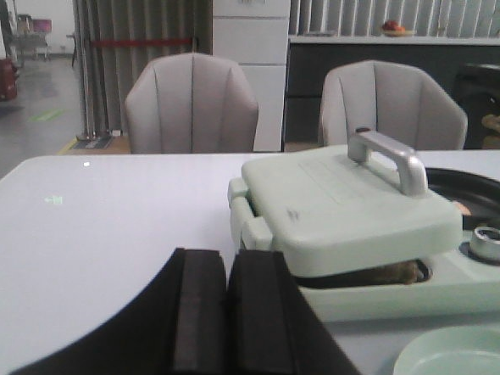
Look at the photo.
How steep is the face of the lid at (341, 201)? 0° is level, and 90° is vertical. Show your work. Normal (right, down, forward): x=-0.13, y=-0.91, z=-0.39
Up: x=0.03, y=-0.93, z=-0.36
Result: 10°.
